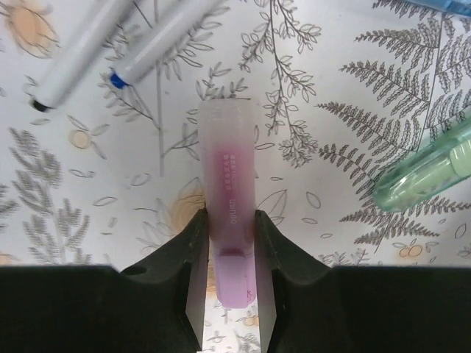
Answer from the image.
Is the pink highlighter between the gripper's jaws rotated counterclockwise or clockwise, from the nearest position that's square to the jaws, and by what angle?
2° CCW

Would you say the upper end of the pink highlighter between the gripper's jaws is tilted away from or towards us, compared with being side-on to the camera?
towards

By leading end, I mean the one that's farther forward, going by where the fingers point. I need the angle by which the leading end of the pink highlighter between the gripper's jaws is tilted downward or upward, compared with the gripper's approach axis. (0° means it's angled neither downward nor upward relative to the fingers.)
64° up

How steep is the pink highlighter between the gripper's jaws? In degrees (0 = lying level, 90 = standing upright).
3°

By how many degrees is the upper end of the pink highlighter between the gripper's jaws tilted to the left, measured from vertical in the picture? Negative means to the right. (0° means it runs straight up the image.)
2

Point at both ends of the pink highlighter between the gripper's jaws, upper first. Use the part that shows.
[226, 99] and [235, 308]

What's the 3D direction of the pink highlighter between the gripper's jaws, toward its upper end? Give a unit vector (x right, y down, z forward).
(-0.03, -0.92, -0.40)

